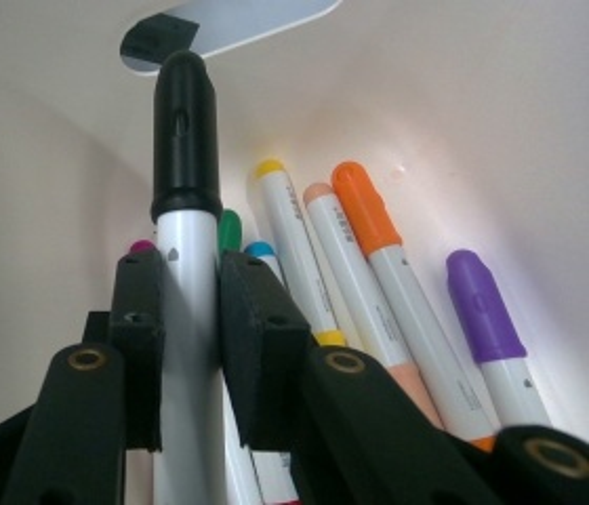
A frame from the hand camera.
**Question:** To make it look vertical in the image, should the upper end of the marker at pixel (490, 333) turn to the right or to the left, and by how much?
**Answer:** turn it to the right by 21 deg

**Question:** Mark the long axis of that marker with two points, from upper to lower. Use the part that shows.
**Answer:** (459, 251) and (525, 425)

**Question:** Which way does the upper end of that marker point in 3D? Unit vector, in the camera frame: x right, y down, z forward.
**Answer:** x=-0.21, y=-0.93, z=0.30

